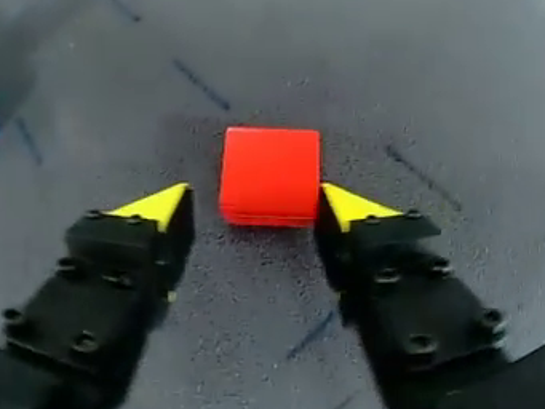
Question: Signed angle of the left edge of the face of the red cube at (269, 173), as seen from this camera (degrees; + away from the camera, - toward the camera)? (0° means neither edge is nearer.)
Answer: -1

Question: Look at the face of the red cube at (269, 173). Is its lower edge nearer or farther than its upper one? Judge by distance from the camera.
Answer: Nearer.

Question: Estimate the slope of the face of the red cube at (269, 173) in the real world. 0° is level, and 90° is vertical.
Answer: 2°.

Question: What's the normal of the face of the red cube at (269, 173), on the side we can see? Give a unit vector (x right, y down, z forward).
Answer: [0.03, -0.09, -1.00]

